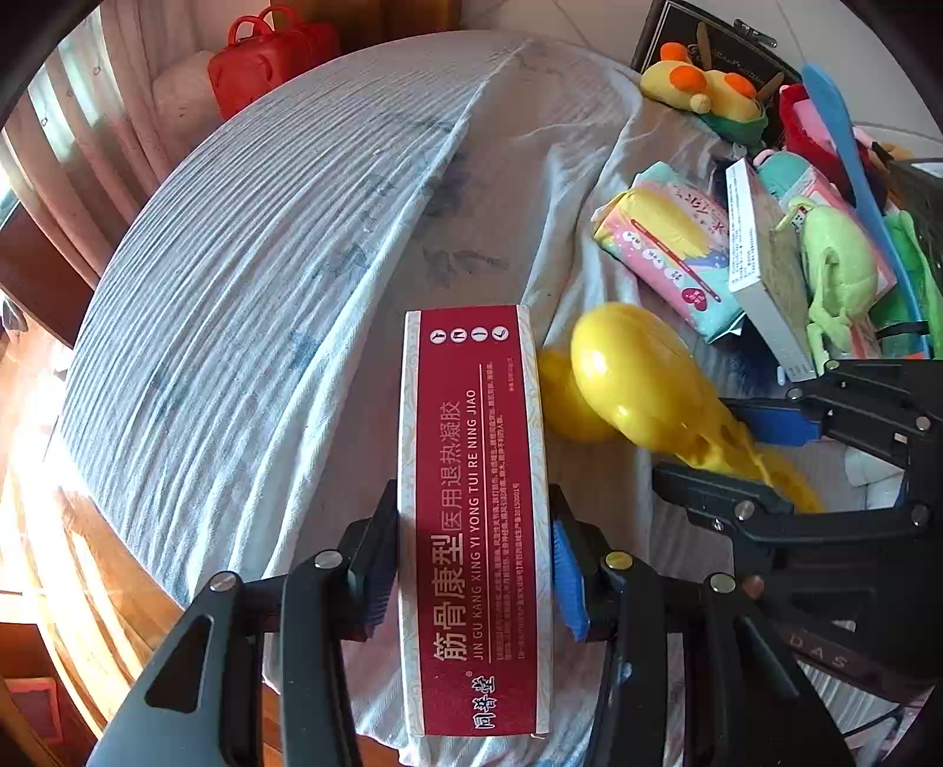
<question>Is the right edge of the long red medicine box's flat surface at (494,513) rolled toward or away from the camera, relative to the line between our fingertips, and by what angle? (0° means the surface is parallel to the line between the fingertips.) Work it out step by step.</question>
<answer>Normal (right, down, forward): [-0.02, -0.42, -0.91]
Line between the fingertips: [1.00, 0.01, 0.02]
Result: toward by 2 degrees</answer>
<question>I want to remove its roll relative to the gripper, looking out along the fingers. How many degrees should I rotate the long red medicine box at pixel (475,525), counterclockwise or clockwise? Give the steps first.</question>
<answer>Ends: upper (469,306); lower (480,738)
Axis, lower to upper (right, down, forward): [-0.02, -0.91, 0.42]
Fingers: [-0.02, -0.22, 0.97]
Result: turn it clockwise by 2 degrees</answer>
